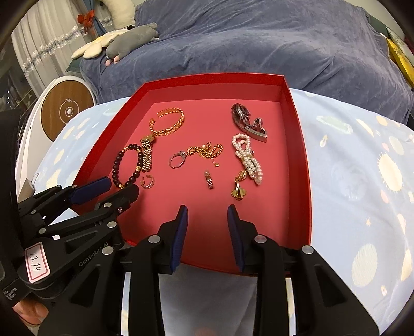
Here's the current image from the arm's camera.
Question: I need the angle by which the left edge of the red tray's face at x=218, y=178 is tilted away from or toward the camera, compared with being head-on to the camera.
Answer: 8 deg away

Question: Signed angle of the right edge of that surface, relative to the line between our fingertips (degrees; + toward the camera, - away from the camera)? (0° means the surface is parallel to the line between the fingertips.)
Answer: 11

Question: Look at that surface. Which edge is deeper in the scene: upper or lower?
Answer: upper

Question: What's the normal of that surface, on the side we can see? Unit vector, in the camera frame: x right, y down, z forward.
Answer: (-0.18, -0.54, -0.82)

